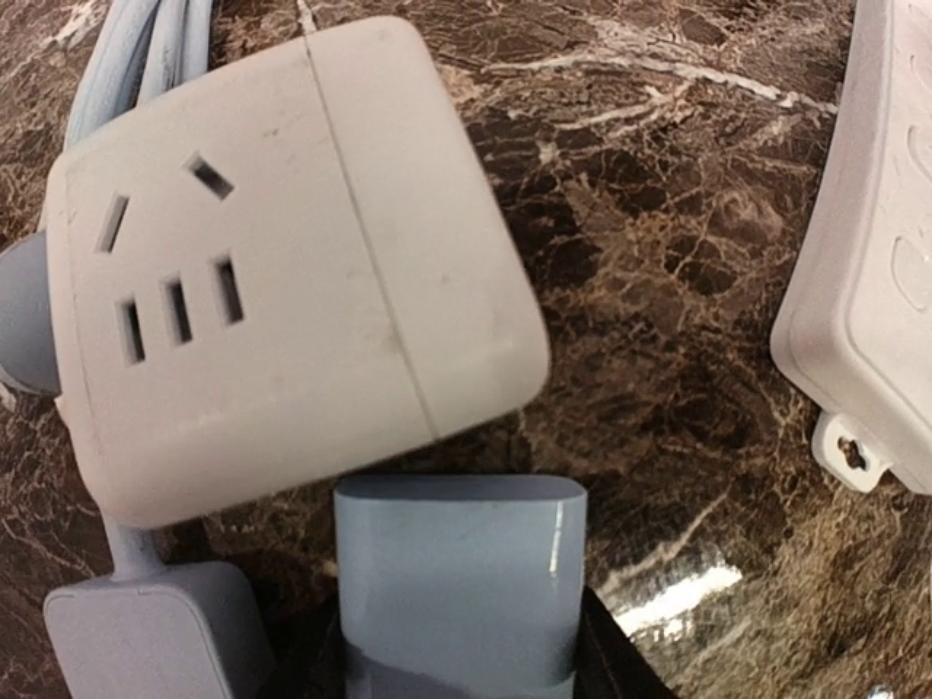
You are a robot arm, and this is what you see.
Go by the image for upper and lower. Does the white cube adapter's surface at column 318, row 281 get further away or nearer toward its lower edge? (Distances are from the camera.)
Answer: nearer
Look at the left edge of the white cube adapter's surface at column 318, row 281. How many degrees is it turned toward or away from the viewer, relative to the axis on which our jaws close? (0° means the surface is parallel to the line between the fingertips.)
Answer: toward the viewer by 3 deg
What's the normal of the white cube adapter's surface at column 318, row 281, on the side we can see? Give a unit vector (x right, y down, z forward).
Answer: [0.06, -0.13, -0.99]
